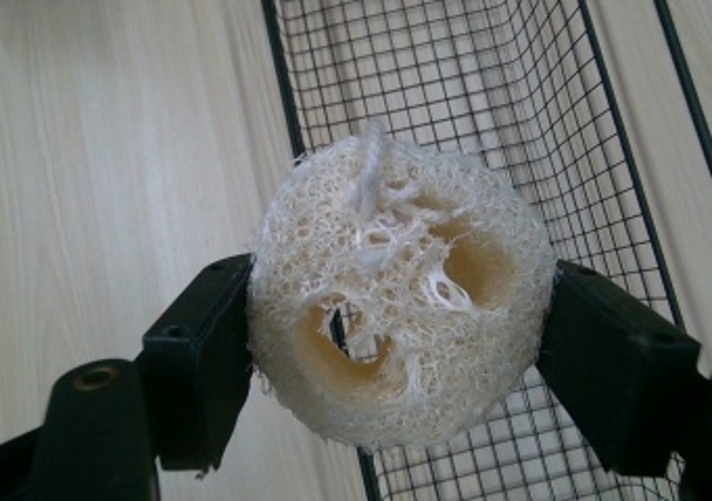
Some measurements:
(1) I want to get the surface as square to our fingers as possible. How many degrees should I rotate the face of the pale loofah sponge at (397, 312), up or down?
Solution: turn it 11° down
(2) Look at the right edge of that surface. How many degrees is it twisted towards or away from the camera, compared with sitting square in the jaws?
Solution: 0°
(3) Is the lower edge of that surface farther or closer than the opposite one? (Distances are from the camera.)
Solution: farther
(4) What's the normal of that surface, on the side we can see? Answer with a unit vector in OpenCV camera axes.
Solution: (0.02, 0.13, -0.99)
